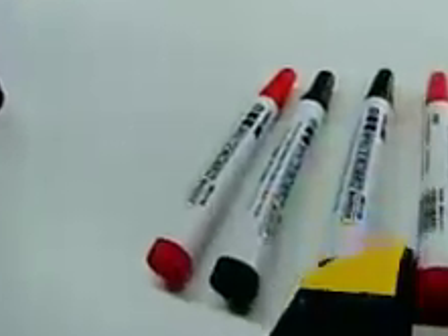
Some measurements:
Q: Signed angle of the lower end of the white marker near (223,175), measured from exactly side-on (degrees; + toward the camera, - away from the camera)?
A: 43
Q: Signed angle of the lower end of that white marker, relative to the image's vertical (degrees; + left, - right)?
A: 31
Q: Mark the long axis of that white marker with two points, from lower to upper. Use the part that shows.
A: (163,283) and (290,68)
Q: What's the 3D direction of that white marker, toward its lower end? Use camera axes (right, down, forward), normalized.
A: (-0.41, 0.65, -0.64)
